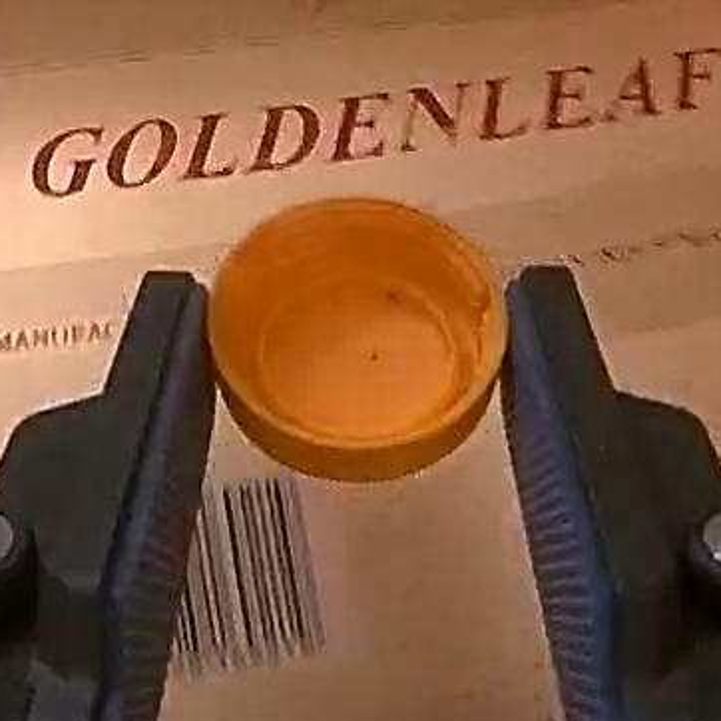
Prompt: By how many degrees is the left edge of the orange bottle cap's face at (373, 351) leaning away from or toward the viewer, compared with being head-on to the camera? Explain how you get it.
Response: Normal (right, down, forward): x=0.02, y=-0.19, z=-0.98
Result: Toward the viewer by 2°

